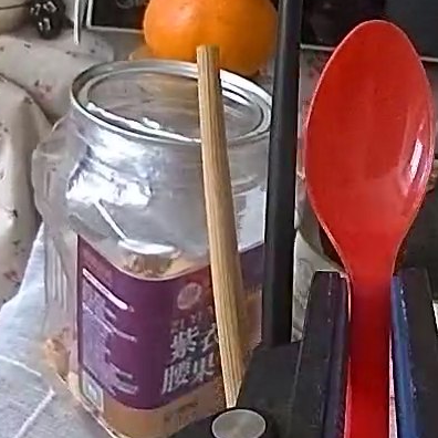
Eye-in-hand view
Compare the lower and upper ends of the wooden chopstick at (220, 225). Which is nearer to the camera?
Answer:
upper
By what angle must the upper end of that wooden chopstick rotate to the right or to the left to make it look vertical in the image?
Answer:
turn it 5° right
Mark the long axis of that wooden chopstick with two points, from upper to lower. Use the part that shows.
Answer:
(207, 44) and (241, 405)
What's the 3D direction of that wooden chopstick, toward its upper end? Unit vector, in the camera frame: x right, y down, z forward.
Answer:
(-0.09, -0.99, -0.14)
